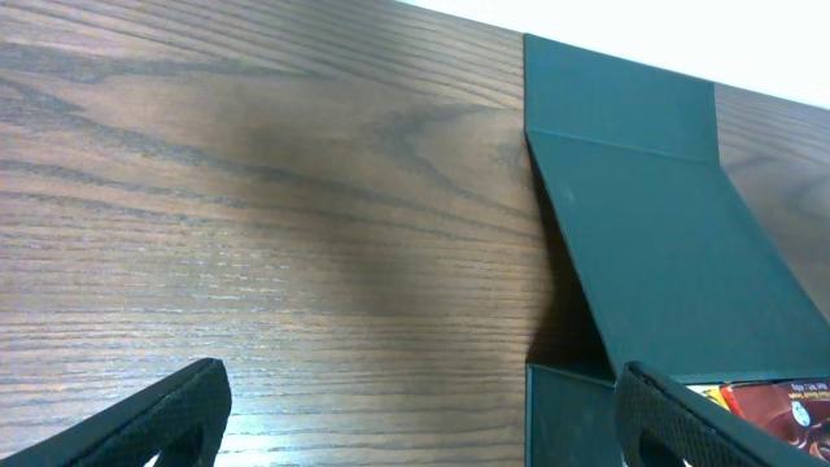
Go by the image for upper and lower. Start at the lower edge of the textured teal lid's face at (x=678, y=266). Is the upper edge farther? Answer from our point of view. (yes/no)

yes

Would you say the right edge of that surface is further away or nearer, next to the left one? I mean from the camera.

further away

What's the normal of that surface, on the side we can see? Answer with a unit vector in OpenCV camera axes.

(0.30, -0.58, -0.76)

